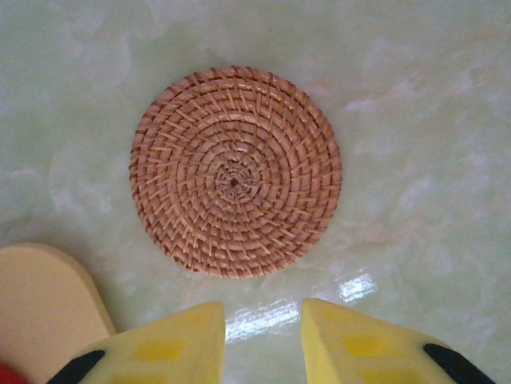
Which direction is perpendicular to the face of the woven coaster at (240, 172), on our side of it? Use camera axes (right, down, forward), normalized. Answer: (-0.02, 0.16, -0.99)
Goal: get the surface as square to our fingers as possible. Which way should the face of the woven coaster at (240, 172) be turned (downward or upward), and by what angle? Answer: Turn it downward by 16°.
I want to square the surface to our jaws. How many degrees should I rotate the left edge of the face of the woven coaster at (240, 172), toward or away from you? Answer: 0°.
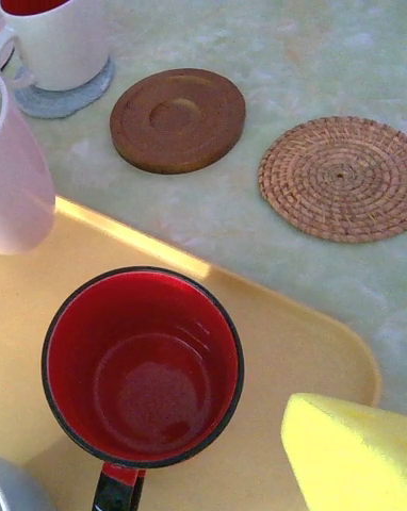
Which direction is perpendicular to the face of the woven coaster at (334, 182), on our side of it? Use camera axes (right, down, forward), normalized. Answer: (0.02, -0.46, -0.89)
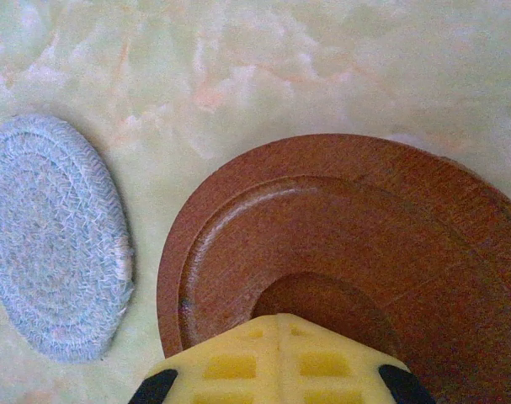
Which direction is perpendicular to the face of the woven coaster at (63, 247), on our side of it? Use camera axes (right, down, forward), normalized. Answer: (-0.48, 0.14, -0.86)
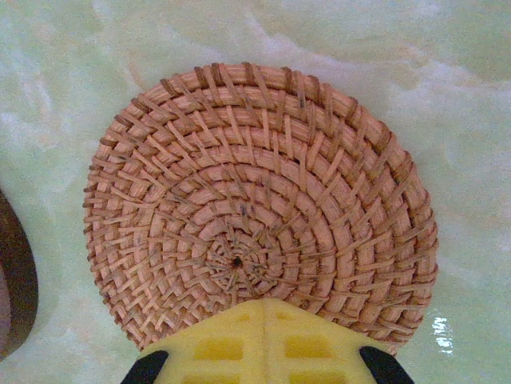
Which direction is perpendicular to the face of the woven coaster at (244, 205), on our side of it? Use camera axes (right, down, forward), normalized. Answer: (-0.21, 0.25, -0.94)
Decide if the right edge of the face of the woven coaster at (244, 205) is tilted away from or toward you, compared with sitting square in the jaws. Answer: Toward me.
